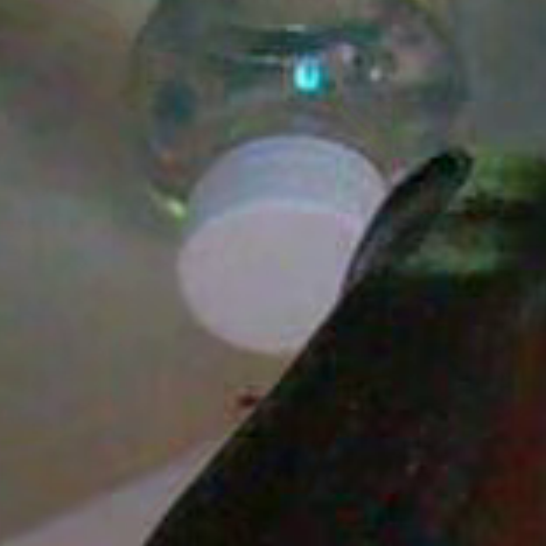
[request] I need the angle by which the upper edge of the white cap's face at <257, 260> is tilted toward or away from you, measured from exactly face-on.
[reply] 14° toward
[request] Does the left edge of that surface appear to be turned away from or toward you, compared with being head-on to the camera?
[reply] away
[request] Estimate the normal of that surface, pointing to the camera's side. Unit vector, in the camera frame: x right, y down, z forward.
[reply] (-0.14, 0.25, -0.96)
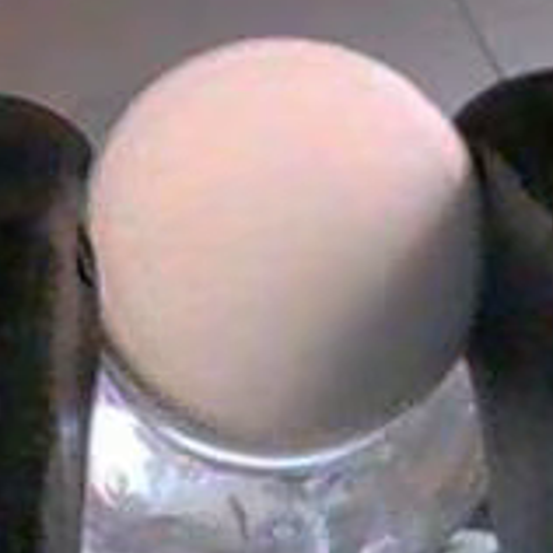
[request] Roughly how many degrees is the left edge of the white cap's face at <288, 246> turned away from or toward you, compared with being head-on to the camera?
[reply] 6° toward
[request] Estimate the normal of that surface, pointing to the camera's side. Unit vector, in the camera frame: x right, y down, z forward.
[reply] (0.09, -0.22, -0.97)
